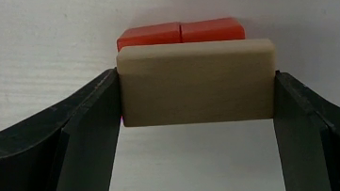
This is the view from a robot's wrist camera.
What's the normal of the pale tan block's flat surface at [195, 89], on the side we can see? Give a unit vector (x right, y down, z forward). [-0.09, 0.31, -0.95]
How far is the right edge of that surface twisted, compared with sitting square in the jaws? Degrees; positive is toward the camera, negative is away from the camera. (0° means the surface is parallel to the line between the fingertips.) 0
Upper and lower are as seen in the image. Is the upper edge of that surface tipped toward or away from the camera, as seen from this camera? Toward
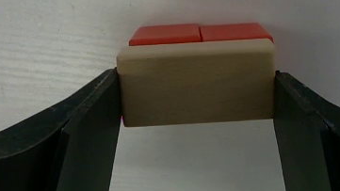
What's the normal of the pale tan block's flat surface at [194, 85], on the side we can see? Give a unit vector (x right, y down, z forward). [-0.04, 0.43, -0.90]
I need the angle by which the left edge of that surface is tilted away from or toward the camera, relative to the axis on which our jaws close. 2 deg toward
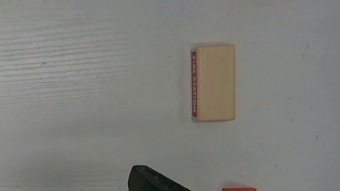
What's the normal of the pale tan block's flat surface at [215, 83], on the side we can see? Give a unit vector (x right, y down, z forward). [0.24, -0.03, -0.97]
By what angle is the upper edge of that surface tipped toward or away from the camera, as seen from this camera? 3 deg away
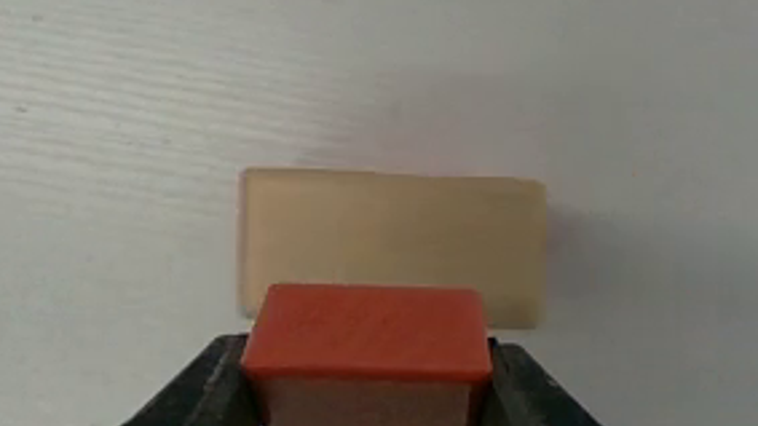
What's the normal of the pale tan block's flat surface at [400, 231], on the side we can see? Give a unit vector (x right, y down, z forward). [0.03, -0.03, -1.00]
